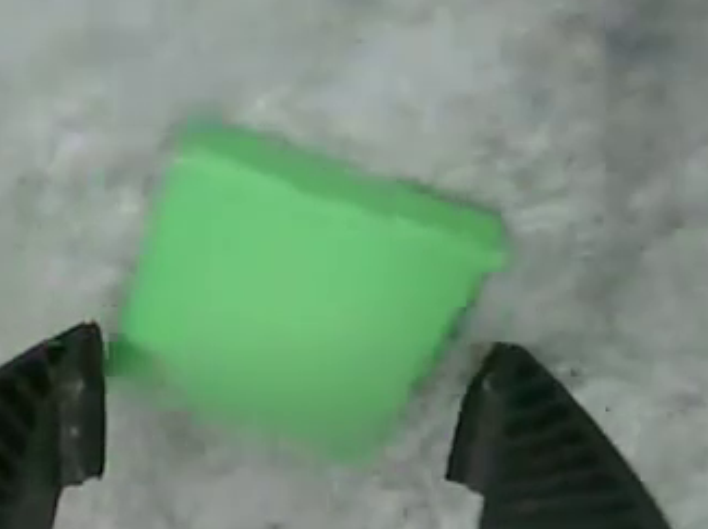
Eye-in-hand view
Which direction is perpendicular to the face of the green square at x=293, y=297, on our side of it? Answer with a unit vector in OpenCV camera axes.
[-0.04, 0.55, -0.83]
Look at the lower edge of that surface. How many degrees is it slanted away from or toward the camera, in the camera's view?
36° away from the camera
